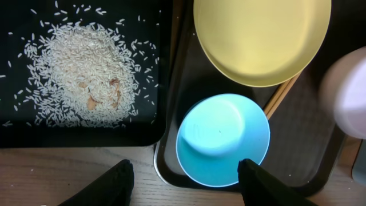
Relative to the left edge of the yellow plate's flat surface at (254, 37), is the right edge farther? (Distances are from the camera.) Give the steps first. Normal (right, down, forward): x=0.16, y=0.20, z=-0.97
Result: yes
